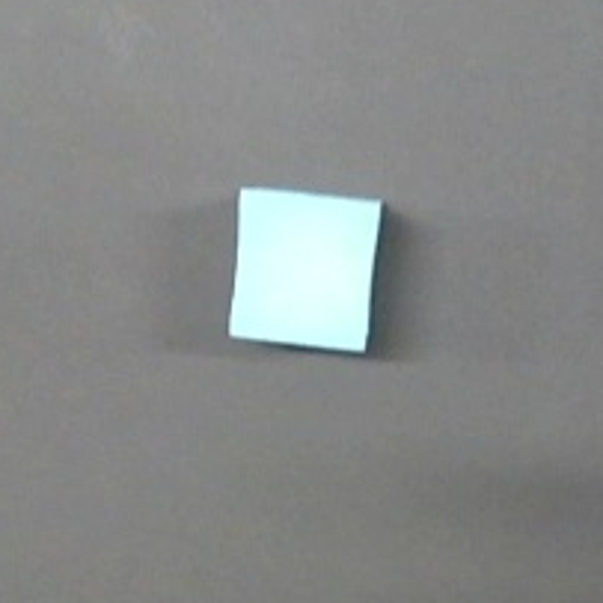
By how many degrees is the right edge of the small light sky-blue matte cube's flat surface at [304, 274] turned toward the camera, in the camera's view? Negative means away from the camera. 5
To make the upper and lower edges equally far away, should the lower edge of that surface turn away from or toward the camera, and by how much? turn it 3° toward the camera
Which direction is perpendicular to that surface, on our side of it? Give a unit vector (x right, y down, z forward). x=-0.08, y=0.08, z=-0.99
